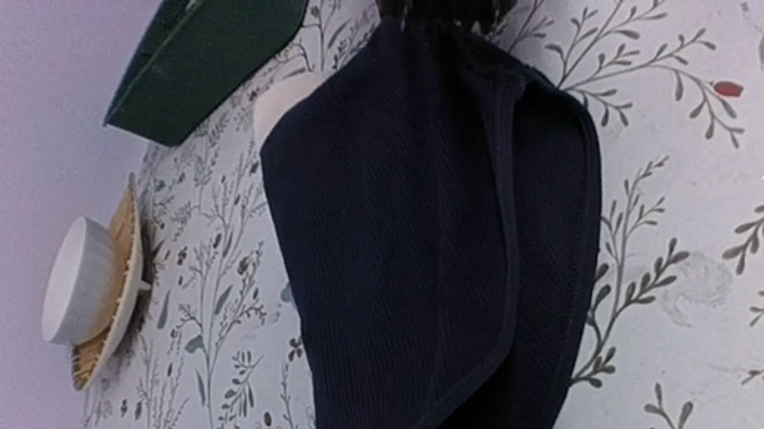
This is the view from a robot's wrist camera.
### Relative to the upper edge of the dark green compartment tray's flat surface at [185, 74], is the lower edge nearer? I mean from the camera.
no

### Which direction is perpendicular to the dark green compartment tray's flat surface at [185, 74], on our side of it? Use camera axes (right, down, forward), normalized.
[0.09, 0.88, -0.47]

